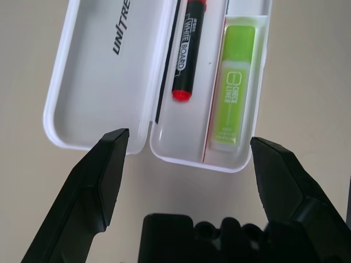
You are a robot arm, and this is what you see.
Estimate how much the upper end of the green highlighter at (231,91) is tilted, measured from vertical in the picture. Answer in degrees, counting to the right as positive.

6

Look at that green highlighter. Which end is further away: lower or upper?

the upper end

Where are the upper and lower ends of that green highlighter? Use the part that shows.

(238,25) and (225,151)

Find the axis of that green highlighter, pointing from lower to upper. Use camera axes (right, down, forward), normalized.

(0.13, -0.98, 0.12)

